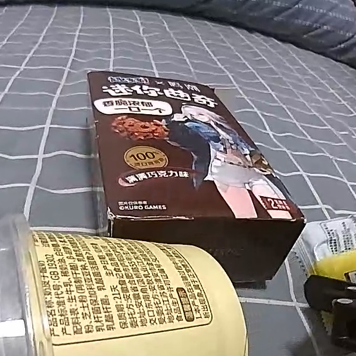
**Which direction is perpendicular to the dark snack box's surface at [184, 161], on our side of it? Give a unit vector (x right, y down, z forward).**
(0.21, -0.79, -0.58)

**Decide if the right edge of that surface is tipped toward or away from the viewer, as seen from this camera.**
away

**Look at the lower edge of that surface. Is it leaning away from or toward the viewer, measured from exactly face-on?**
toward

